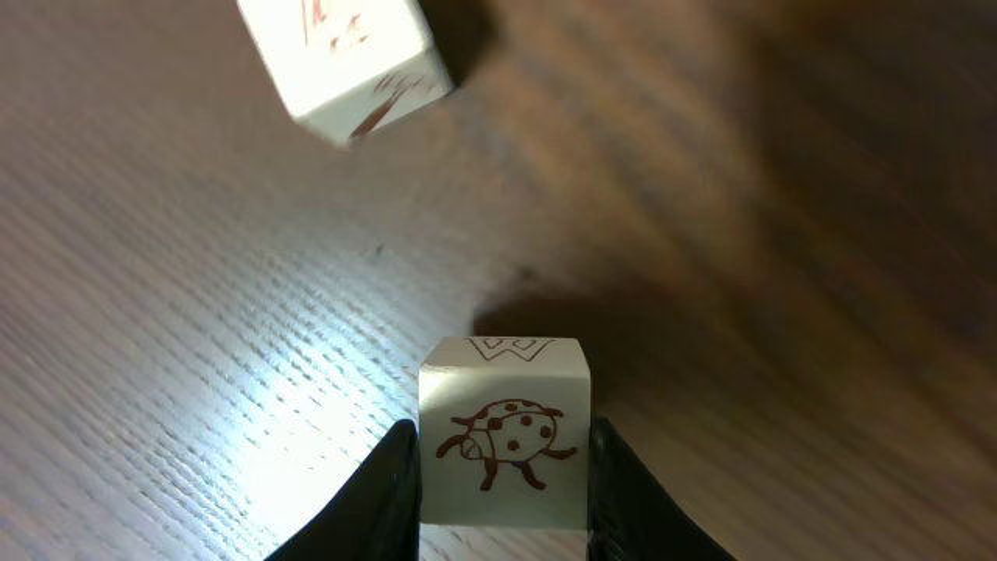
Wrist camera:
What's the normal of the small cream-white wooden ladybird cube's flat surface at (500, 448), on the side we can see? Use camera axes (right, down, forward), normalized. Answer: x=-0.04, y=0.00, z=-1.00
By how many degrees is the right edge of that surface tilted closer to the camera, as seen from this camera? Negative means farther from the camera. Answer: 2
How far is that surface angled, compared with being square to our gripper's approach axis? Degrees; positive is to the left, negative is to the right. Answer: 3
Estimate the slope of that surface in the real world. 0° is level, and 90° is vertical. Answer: 3 degrees
